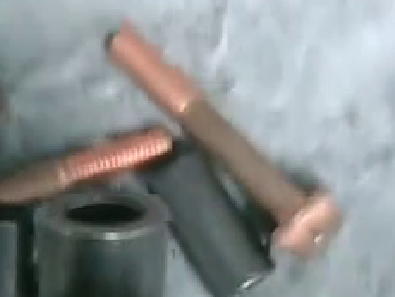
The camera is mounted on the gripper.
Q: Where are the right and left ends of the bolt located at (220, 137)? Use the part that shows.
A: (329, 241) and (112, 35)
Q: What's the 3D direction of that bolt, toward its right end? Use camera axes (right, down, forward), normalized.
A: x=0.68, y=0.66, z=-0.31
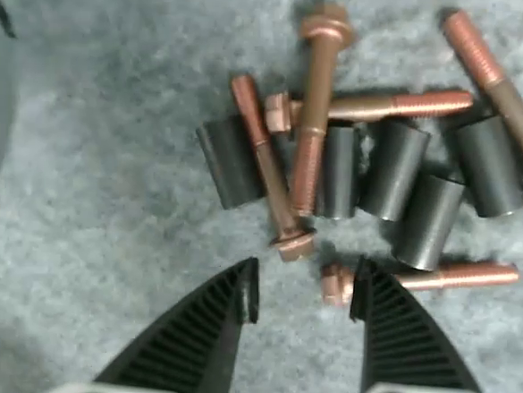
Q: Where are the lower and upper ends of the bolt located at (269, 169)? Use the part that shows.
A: (297, 259) and (239, 75)
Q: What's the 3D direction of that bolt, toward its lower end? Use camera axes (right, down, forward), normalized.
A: x=0.30, y=0.95, z=0.03
